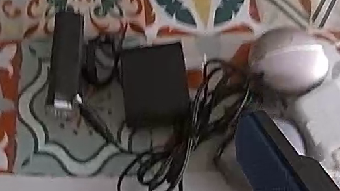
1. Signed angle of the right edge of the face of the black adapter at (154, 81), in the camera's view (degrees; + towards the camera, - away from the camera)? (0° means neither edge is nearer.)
-1
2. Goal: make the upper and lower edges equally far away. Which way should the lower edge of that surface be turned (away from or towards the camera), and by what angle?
Turn it 18° away from the camera
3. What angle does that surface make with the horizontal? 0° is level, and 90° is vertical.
5°
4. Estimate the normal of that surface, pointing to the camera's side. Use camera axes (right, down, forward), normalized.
[0.06, -0.27, -0.96]
